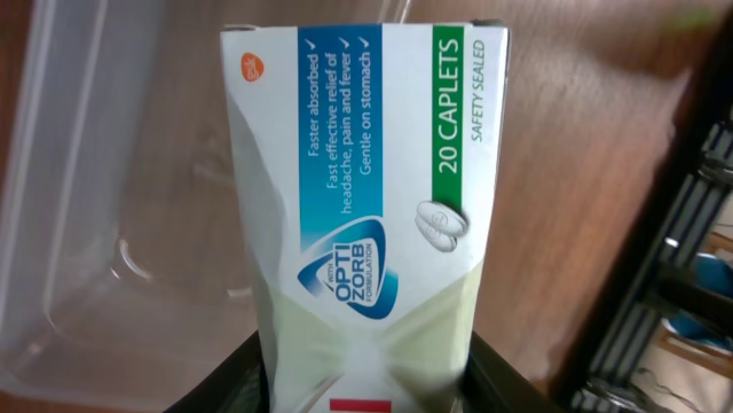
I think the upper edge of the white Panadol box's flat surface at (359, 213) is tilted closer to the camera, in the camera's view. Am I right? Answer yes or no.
yes

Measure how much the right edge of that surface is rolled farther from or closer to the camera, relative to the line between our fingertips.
closer to the camera by 3°

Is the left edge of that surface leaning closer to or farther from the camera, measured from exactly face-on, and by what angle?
farther from the camera by 4°

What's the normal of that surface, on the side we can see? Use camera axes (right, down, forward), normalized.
(-0.05, 0.12, -0.99)

